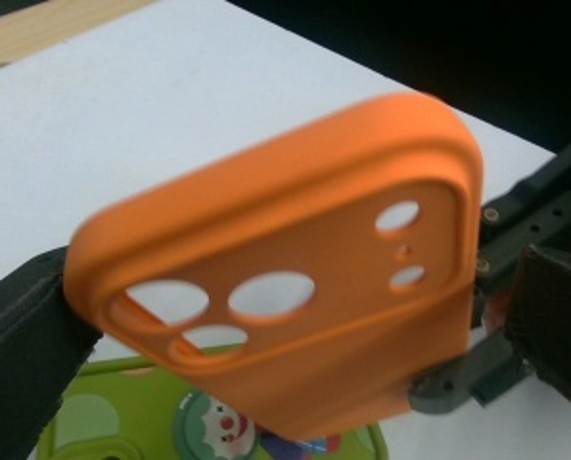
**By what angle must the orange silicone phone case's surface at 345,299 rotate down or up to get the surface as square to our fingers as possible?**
Turn it 31° up

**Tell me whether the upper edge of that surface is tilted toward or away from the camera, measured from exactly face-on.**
Toward

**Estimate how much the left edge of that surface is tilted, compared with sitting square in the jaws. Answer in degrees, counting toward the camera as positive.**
12

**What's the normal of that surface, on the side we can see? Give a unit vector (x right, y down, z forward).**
[0.23, 0.73, -0.64]

